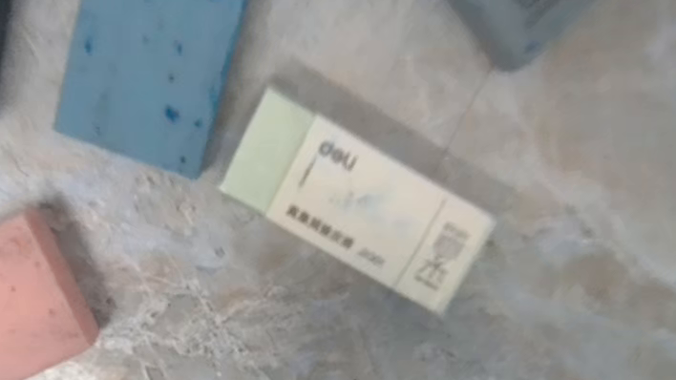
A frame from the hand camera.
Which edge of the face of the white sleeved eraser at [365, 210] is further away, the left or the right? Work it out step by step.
Normal (right, down, forward): [0.10, 0.12, -0.99]
Result: The right edge
